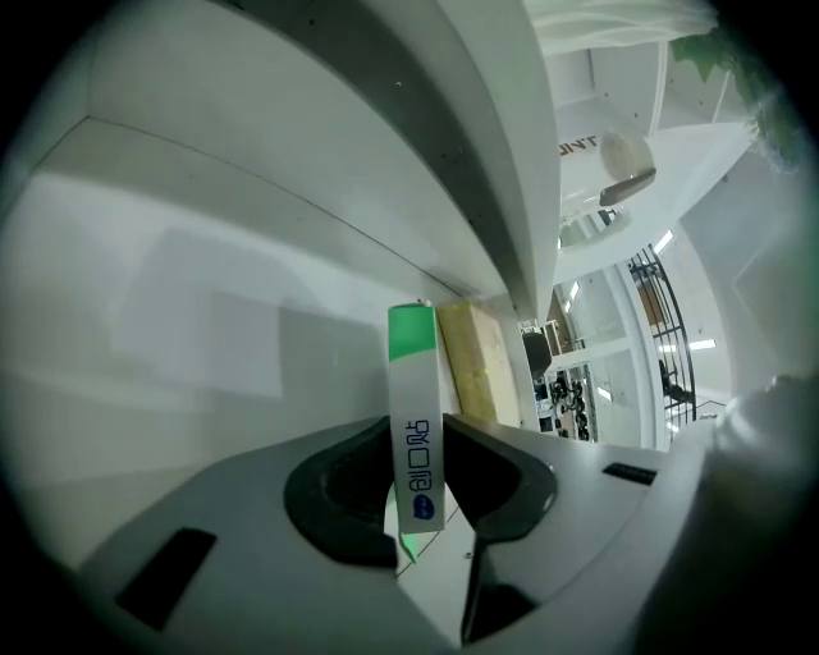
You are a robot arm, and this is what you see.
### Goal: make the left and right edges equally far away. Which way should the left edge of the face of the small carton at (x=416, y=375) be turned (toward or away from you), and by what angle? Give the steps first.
Normal (right, down, forward): x=0.00, y=-0.14, z=-0.99
Result: turn it away from me by 2°

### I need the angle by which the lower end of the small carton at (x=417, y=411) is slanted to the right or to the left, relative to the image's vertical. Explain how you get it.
Ends: lower (x=423, y=533); upper (x=412, y=304)
Result: right by 3°

